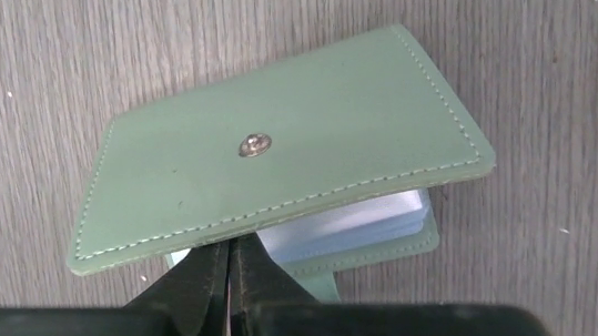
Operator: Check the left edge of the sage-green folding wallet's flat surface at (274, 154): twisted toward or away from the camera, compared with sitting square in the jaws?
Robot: away
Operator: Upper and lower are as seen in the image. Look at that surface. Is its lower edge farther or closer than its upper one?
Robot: closer
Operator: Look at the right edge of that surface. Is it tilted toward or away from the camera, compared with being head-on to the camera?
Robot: toward
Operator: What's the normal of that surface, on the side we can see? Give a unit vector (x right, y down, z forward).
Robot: x=-0.22, y=-0.75, z=-0.62
